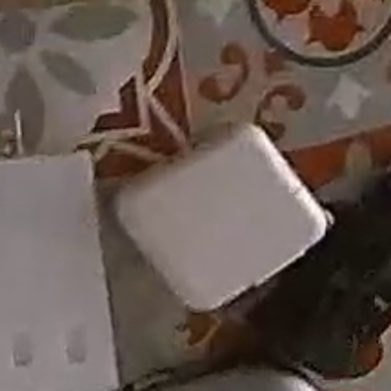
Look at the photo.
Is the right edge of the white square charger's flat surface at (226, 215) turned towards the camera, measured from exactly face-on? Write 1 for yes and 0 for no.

0

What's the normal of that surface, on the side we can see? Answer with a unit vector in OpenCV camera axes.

[0.14, 0.08, -0.99]

